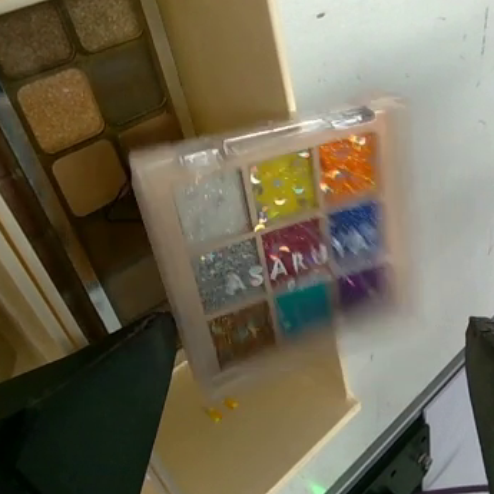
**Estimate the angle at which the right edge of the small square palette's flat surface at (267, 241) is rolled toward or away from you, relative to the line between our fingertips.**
Away by 27°

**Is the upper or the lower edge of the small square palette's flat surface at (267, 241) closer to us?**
Upper

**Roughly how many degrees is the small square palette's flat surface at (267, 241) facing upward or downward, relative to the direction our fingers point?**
Up by 28°

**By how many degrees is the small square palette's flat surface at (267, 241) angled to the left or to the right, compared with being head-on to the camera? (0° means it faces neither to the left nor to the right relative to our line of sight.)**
Right by 21°

